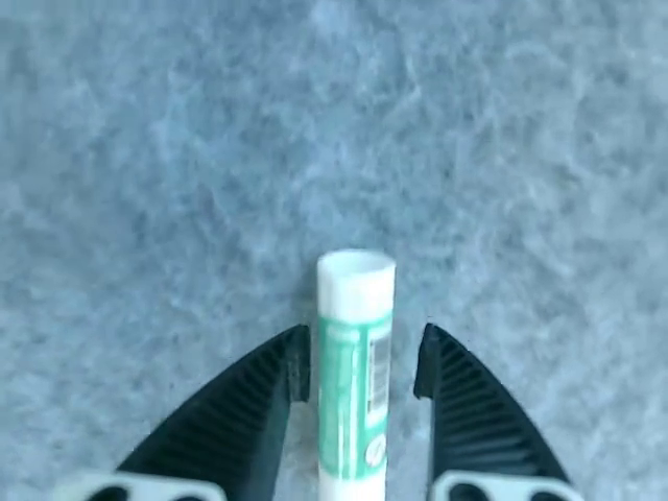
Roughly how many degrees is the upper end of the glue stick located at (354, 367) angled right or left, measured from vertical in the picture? 0°
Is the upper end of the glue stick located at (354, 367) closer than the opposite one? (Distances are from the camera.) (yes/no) Yes
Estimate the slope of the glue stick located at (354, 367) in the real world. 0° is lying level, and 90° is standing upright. 2°
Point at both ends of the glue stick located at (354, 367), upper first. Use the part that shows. (354, 249) and (354, 500)
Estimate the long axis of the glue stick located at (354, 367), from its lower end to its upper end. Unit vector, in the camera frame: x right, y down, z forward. (-0.01, -0.97, -0.26)
